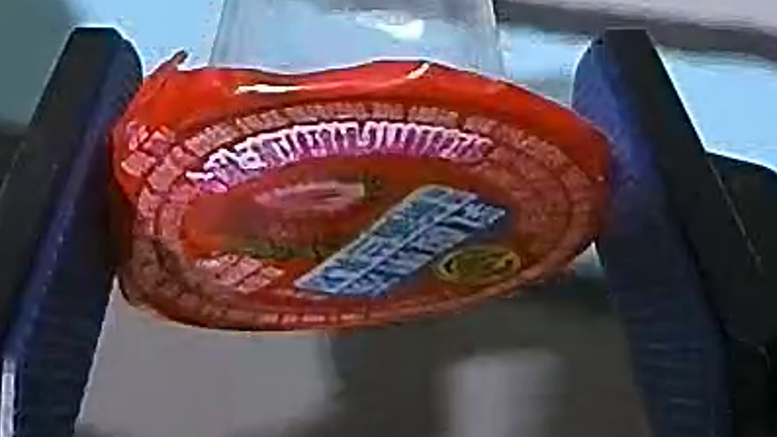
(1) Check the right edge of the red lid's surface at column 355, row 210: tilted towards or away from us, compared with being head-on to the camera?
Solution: away from us
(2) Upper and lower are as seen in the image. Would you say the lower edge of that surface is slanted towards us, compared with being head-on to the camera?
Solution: no
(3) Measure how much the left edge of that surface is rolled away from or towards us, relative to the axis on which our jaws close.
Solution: 6° towards us
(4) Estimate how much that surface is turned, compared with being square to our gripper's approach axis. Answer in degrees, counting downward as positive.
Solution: 9
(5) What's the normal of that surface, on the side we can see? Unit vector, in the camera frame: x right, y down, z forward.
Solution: [0.14, 0.71, -0.69]
